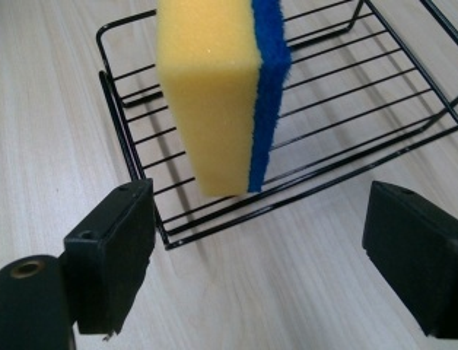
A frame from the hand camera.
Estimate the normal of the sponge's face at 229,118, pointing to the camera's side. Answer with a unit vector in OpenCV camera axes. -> [0.08, 0.93, -0.35]
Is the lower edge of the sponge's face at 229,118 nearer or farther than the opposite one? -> farther
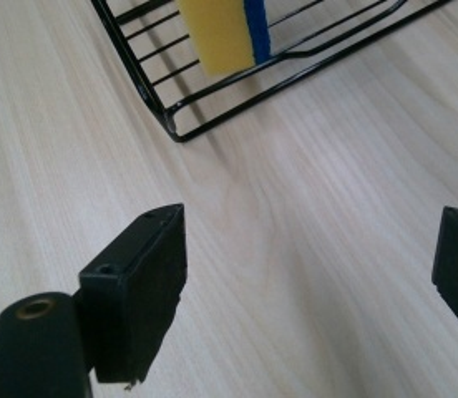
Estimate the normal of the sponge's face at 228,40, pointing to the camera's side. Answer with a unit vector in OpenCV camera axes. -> [0.18, 0.93, -0.31]
